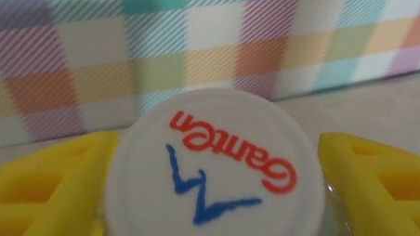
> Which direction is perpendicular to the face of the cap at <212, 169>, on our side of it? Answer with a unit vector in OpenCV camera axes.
(-0.01, -0.58, -0.82)
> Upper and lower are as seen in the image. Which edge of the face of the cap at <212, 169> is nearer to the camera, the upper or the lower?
lower
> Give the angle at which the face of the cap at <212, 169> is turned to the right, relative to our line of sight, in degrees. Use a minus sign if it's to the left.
0
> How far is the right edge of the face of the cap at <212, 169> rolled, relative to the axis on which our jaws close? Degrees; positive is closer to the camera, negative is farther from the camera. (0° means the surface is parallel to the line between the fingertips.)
-1
